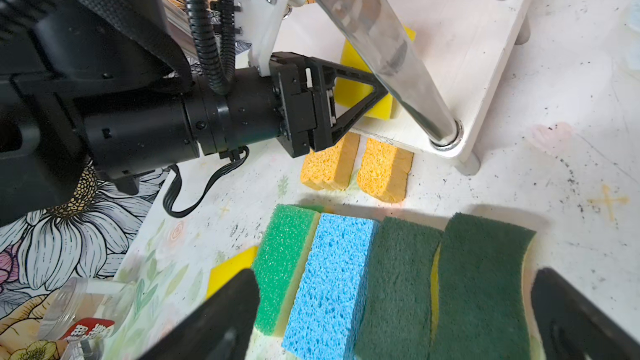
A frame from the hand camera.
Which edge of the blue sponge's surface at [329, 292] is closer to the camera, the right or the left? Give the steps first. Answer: Normal (right, down, forward): x=-0.68, y=-0.36, z=-0.64
Result: Right.
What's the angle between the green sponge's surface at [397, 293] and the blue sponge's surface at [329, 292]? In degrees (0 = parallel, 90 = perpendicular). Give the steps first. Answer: Normal (right, down, forward): x=-0.66, y=-0.37, z=-0.65
Other normal: x=-0.68, y=-0.36, z=-0.64
Result: 1 deg.
